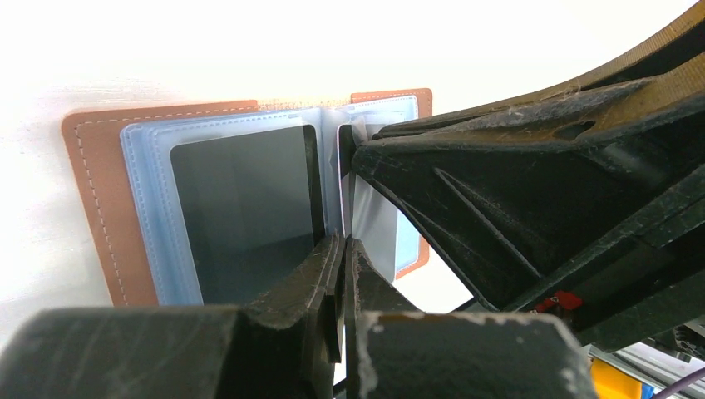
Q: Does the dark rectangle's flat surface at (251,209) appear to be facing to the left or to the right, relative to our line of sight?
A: to the right
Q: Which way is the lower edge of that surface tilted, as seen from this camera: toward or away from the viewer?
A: away from the viewer
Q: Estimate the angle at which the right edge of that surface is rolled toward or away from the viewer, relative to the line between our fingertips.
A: away from the viewer by 40°
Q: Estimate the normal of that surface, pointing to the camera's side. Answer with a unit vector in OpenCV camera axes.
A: [0.62, 0.19, -0.76]
